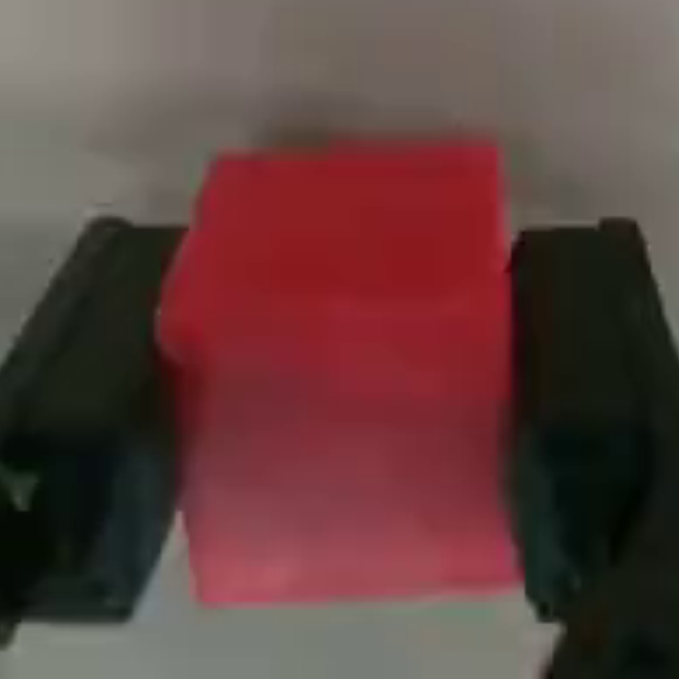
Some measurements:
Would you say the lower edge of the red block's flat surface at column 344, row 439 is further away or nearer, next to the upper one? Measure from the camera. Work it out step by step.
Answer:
Normal (right, down, forward): x=-0.06, y=0.58, z=-0.82
Result: further away
